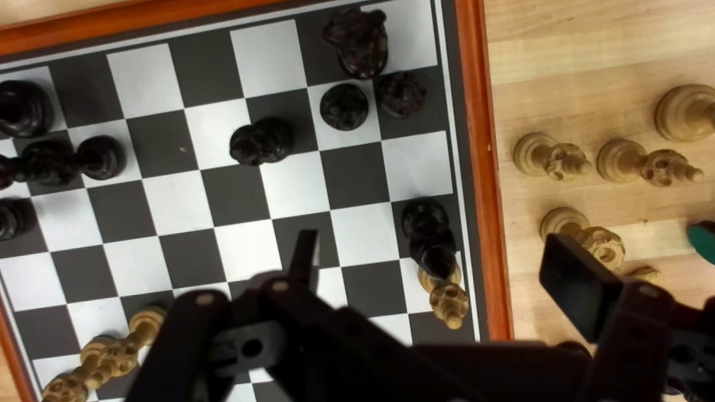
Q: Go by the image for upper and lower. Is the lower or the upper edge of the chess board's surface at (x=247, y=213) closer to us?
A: upper
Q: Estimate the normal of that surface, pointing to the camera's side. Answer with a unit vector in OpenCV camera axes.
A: x=-0.06, y=0.22, z=-0.97
